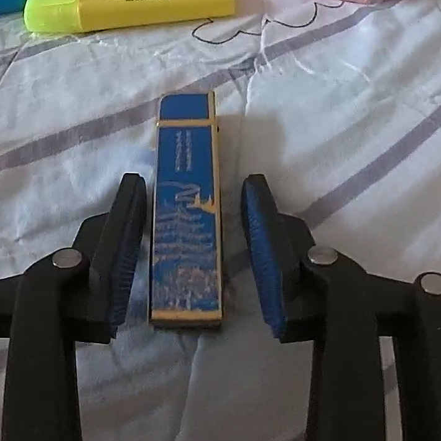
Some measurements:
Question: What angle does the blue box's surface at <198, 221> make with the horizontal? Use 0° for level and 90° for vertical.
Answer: 3 degrees

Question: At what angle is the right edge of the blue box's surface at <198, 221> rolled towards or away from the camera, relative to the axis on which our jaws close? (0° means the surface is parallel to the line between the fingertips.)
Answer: 0 degrees

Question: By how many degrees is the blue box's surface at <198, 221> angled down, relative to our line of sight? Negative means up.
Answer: -20

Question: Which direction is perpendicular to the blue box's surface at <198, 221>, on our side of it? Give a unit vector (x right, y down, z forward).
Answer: x=0.07, y=-0.34, z=-0.94

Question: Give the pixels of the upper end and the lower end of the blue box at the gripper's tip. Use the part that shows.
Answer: <184, 93> and <189, 327>

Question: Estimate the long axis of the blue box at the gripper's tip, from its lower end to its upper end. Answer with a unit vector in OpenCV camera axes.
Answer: x=-0.06, y=-0.94, z=0.34

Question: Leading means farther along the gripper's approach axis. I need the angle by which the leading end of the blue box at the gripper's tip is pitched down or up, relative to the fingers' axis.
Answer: 36 degrees up

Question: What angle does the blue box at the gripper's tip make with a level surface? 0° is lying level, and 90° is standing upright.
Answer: 2 degrees

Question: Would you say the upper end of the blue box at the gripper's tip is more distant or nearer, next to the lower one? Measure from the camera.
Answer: more distant

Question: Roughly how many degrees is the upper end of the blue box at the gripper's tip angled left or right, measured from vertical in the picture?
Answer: 1 degree left

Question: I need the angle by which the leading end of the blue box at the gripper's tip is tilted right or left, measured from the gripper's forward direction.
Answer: 2 degrees left

